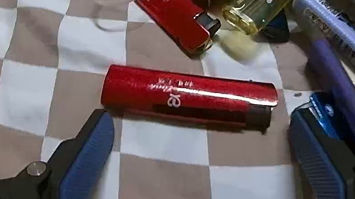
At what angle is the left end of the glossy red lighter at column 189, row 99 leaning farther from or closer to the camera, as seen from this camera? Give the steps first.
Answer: Ends: left column 103, row 81; right column 276, row 113
Axis, right to left (right, down, forward): x=-0.98, y=-0.19, z=0.09
Result: farther by 3 degrees
